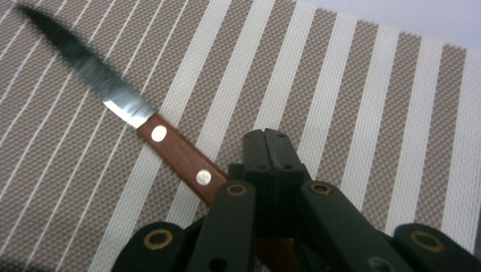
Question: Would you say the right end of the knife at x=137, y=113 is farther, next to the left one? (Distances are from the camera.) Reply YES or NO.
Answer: NO

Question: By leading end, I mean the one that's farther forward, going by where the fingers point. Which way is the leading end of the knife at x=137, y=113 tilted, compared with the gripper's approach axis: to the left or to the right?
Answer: Left

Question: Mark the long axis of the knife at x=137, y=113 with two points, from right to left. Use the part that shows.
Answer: x=219, y=192 and x=22, y=3

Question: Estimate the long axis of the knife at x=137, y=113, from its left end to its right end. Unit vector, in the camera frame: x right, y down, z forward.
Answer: x=0.74, y=0.65, z=-0.19

